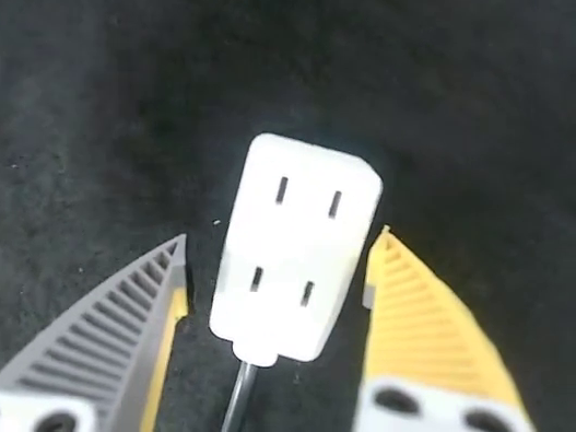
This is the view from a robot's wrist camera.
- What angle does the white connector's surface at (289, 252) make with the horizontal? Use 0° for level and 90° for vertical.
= 4 degrees.
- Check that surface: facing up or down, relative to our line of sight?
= Down.
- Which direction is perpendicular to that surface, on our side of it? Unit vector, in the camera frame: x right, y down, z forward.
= [0.02, 0.31, -0.95]
